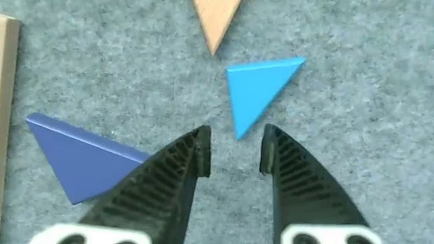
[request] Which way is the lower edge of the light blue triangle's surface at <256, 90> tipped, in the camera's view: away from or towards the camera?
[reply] Away.
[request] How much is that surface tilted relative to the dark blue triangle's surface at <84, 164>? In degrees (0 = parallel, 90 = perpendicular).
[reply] 2 degrees.
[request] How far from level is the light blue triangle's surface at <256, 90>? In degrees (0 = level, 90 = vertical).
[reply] 2 degrees.
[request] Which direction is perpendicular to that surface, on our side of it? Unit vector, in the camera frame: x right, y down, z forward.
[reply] x=-0.09, y=0.35, z=-0.93
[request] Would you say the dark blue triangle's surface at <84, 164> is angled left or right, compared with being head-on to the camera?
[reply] Left.
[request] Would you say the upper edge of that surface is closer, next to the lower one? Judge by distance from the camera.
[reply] Yes.
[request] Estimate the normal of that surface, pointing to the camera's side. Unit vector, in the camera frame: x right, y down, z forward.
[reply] x=-0.08, y=0.32, z=-0.94
